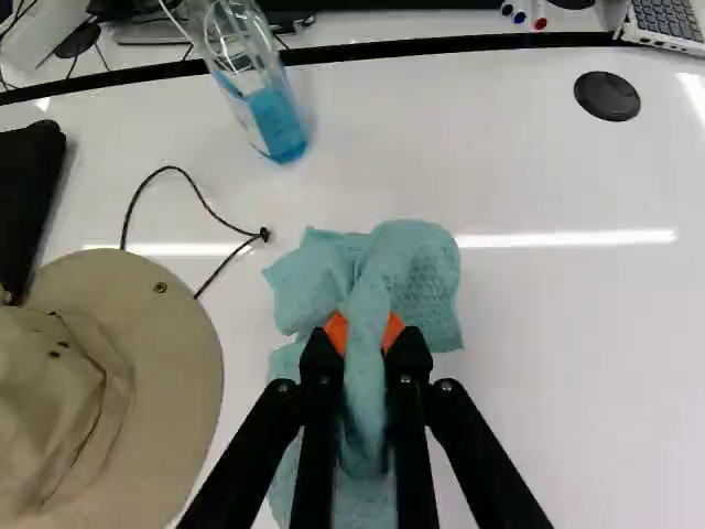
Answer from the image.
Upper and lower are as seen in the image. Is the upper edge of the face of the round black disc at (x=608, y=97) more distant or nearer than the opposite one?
more distant
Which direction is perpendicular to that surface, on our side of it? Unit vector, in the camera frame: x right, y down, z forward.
x=-0.09, y=-0.31, z=-0.95
